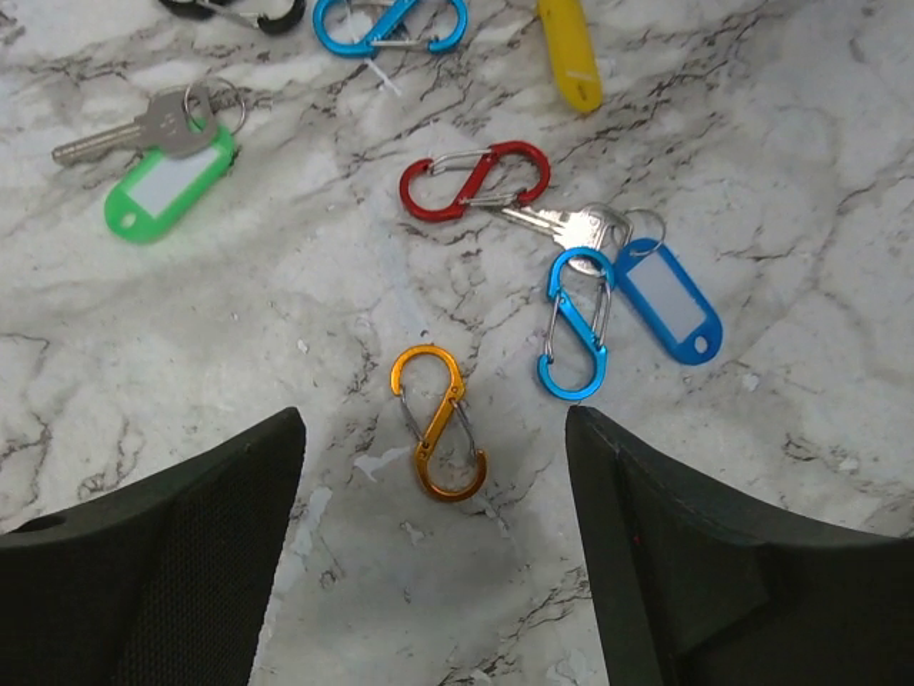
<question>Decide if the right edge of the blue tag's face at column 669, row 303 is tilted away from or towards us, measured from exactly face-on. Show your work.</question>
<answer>Normal (right, down, forward): x=0.14, y=-0.09, z=-0.99
Result: away from us</answer>
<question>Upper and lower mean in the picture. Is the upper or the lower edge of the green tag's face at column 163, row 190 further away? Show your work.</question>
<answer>Normal (right, down, forward): x=0.00, y=-0.16, z=-0.99
Result: the upper edge</answer>
